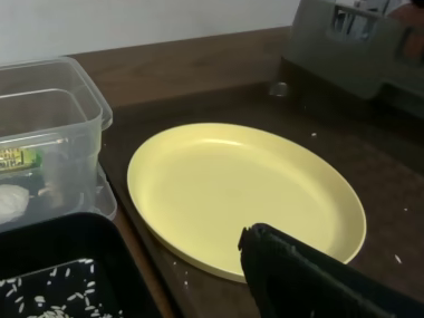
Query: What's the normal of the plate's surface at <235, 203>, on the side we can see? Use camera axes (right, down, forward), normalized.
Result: x=0.17, y=-0.77, z=-0.61
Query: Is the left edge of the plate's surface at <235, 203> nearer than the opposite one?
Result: Yes.
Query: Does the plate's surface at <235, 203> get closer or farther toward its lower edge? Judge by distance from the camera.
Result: Closer.
